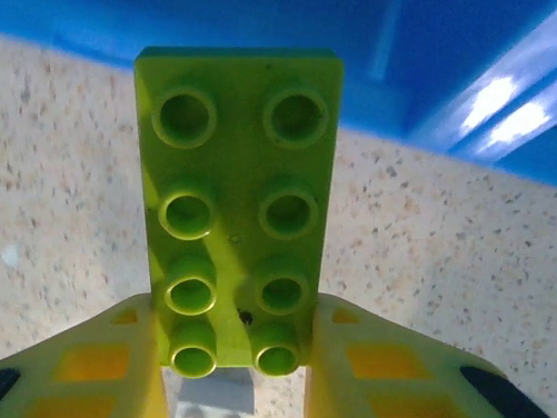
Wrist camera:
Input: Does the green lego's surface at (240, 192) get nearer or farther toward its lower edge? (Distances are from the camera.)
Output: Farther.
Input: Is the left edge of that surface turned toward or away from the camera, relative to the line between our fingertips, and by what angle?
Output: 0 deg.
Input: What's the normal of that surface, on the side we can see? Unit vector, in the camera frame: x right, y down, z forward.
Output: x=0.09, y=0.47, z=-0.88
